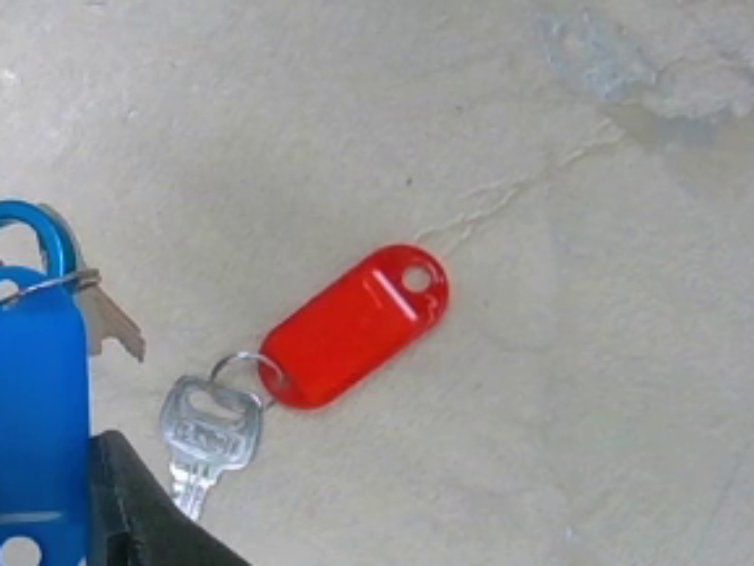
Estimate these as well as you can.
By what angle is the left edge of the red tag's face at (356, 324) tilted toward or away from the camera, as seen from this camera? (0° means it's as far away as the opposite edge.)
0°
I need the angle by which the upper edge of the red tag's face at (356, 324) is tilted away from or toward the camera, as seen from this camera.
1° away
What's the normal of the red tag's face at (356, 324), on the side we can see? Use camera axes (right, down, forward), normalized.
[0.02, -0.06, -1.00]
